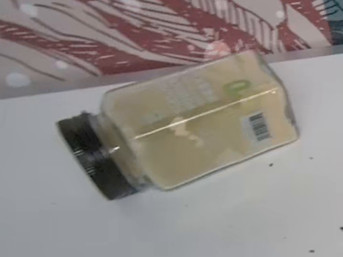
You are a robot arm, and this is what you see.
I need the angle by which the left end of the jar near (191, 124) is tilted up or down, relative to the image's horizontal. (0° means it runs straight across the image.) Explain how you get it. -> Ends: left (83, 168); right (283, 86)
Result: down by 22 degrees
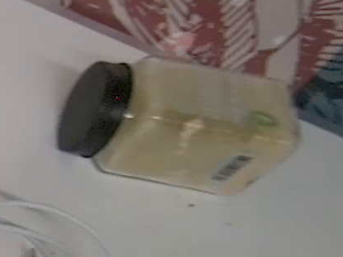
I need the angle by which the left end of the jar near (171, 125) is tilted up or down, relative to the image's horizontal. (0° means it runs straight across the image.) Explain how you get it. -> Ends: left (66, 101); right (292, 153)
Result: up by 13 degrees
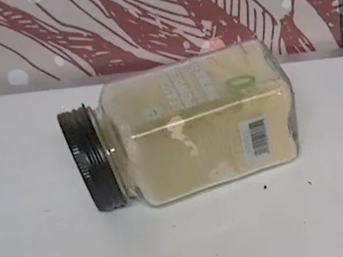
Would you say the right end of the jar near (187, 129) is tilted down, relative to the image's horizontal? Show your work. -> Ends: right (292, 91); left (77, 169)
Result: nope
